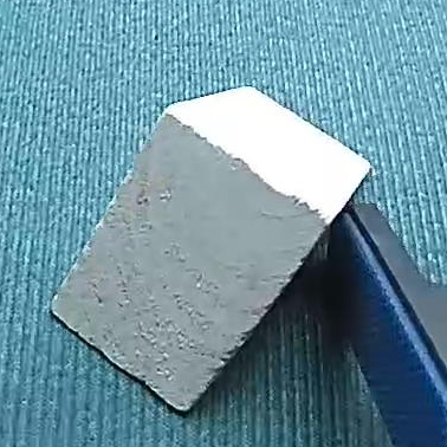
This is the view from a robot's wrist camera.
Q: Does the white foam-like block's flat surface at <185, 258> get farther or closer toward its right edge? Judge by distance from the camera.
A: Closer.
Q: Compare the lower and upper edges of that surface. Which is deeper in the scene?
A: The lower edge.
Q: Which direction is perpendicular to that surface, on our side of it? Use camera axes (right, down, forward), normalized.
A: (-0.37, 0.30, -0.88)
